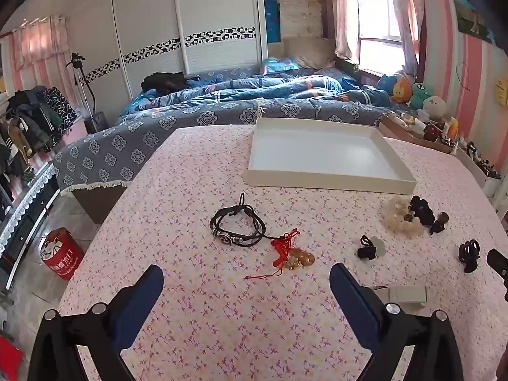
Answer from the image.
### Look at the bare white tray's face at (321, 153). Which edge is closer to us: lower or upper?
lower

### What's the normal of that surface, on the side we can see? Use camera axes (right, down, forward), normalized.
(-0.04, -0.74, -0.67)

